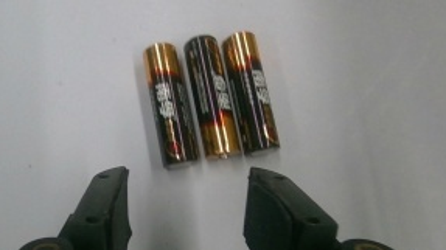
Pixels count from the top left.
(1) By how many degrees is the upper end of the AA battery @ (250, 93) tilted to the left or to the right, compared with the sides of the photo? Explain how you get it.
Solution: Ends: upper (238, 32); lower (261, 151)
Result: 11° left
